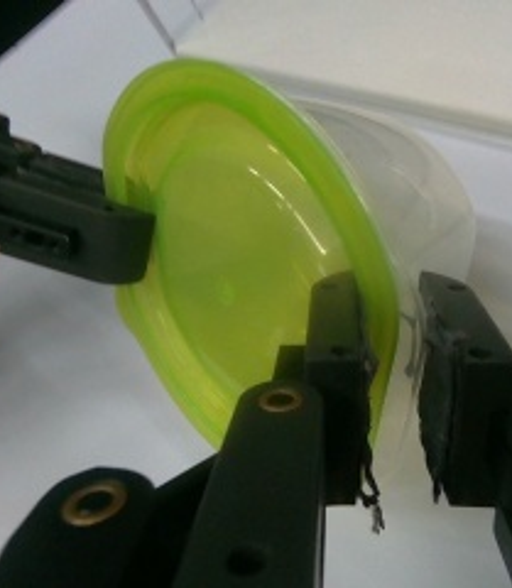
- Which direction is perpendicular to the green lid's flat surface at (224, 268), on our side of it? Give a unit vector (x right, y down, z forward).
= [-0.52, 0.22, -0.83]
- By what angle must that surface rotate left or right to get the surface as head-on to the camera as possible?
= turn it right by 35 degrees
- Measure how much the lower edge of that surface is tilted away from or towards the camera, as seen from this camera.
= away from the camera by 12 degrees
